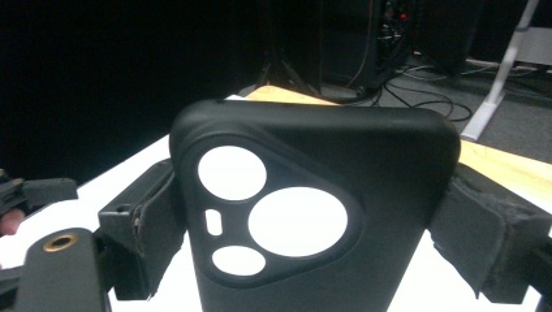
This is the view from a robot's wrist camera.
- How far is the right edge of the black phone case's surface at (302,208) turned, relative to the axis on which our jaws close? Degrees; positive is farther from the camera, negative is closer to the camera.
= 0
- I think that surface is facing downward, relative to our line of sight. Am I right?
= Yes
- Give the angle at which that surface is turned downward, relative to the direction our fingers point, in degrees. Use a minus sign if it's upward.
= 8
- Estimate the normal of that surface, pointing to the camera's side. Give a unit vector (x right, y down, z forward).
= x=0.00, y=0.43, z=-0.91
